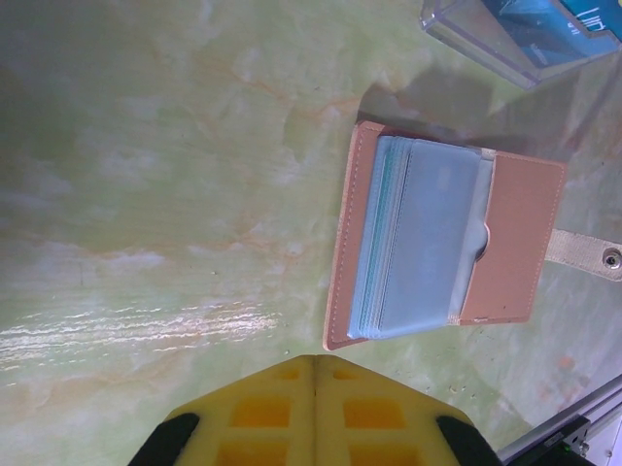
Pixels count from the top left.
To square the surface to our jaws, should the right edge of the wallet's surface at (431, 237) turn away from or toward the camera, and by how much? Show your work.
Normal (right, down, forward): x=0.55, y=0.23, z=-0.81
Line between the fingertips: x=1.00, y=0.01, z=-0.02
Result: turn it 34° toward the camera

